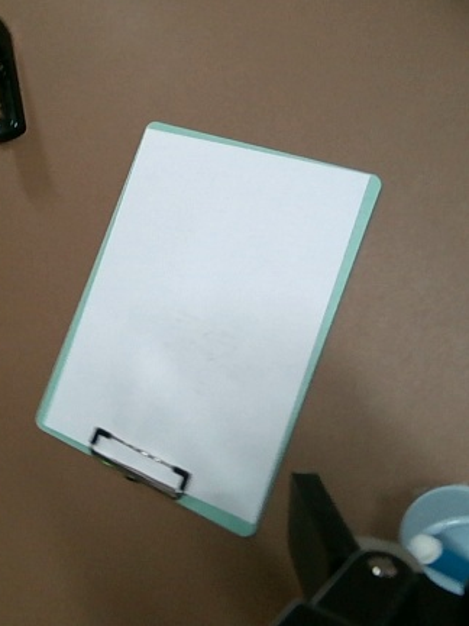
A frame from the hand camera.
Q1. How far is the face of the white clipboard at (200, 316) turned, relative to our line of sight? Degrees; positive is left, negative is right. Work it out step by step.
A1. Normal (right, down, forward): [-0.24, -0.11, -0.96]
Result: 18

